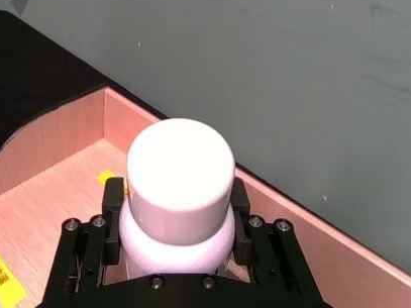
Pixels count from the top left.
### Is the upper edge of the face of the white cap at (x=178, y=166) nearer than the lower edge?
no

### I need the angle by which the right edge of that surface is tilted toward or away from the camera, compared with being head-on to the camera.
0 degrees

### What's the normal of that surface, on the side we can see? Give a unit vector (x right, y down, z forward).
x=0.05, y=-0.64, z=-0.77

